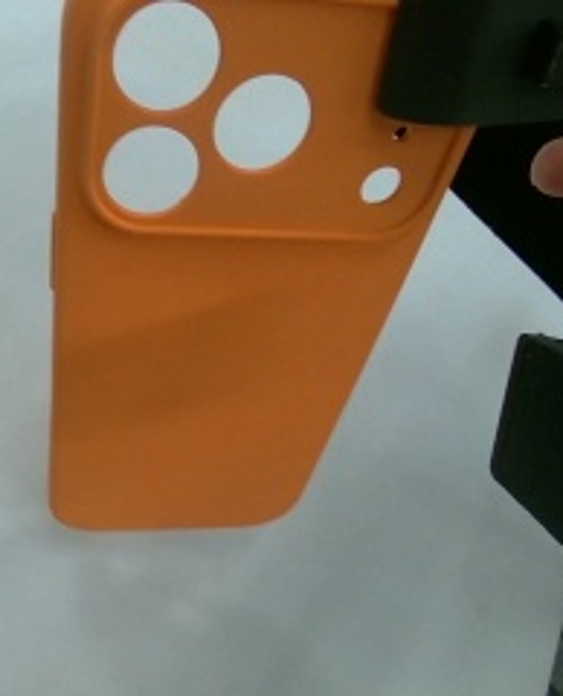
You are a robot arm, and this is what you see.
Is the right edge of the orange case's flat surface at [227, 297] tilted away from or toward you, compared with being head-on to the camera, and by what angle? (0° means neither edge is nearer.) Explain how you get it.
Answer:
Normal (right, down, forward): [0.27, 0.69, -0.67]
Result: 16 degrees away
